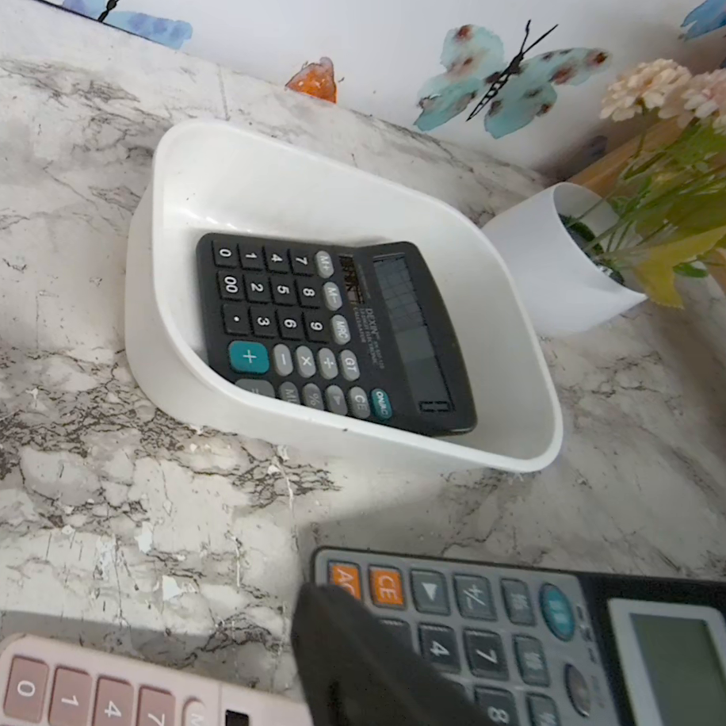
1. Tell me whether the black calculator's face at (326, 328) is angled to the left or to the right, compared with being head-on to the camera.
right
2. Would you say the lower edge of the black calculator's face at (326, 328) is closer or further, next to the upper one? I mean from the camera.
closer
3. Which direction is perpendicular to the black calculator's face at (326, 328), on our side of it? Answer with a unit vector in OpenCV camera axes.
x=0.57, y=-0.36, z=-0.74
